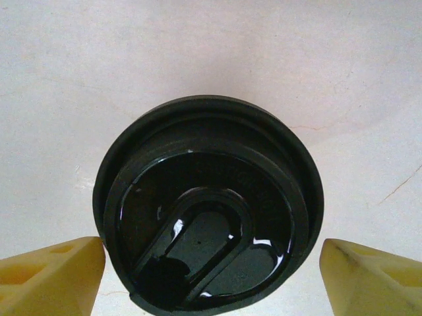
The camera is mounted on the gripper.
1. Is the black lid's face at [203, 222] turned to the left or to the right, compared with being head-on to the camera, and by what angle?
2° to the left
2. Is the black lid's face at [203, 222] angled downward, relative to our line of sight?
yes
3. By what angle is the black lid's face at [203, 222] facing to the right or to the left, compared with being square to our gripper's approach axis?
0°
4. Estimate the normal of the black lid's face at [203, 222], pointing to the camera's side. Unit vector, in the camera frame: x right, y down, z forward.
(-0.01, 0.29, -0.96)
